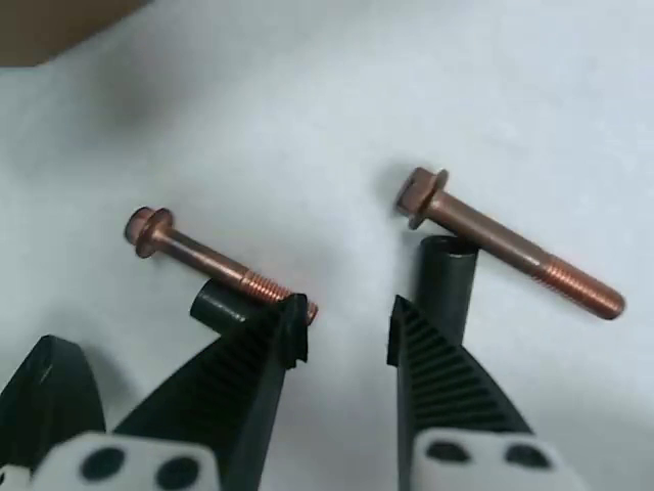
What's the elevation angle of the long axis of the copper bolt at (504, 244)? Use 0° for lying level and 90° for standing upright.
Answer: 5 deg
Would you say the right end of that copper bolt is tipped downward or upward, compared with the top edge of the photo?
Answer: down
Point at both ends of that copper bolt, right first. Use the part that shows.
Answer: (622, 311) and (403, 186)
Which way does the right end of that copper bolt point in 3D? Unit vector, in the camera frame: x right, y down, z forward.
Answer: (0.87, 0.49, 0.02)
